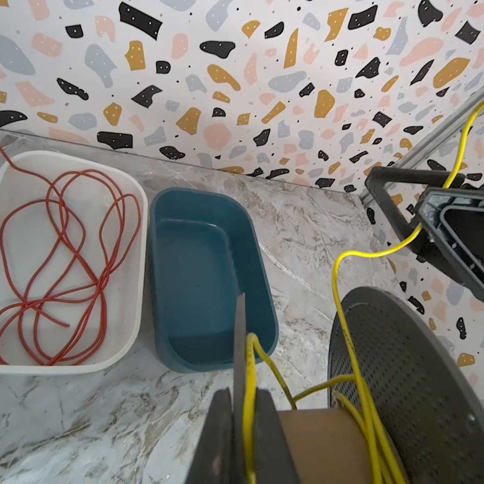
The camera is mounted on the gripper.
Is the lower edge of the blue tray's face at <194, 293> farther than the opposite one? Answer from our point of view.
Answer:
Nope
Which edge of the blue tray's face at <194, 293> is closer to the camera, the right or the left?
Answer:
Left
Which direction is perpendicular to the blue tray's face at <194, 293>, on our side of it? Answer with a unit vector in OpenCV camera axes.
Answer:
(0.49, -0.49, -0.71)
